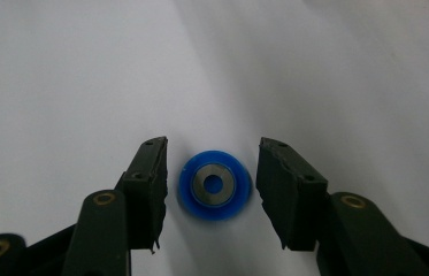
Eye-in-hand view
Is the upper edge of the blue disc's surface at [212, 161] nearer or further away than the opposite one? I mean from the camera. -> further away
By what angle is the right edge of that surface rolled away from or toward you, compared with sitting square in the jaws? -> 3 deg toward
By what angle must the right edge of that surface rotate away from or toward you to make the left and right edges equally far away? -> turn it 3 deg toward me
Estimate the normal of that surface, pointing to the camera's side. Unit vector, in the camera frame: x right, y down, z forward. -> (0.05, -0.24, -0.97)
